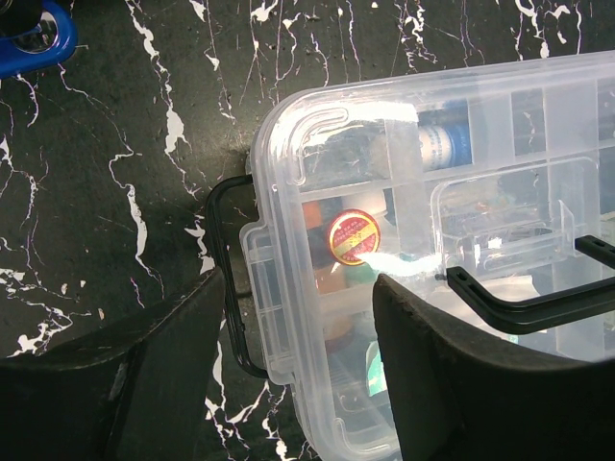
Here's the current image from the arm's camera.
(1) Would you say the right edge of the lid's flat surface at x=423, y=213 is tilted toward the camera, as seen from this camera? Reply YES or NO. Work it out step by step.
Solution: Normal (right, down, forward): x=0.25, y=0.16, z=-0.96
Result: NO
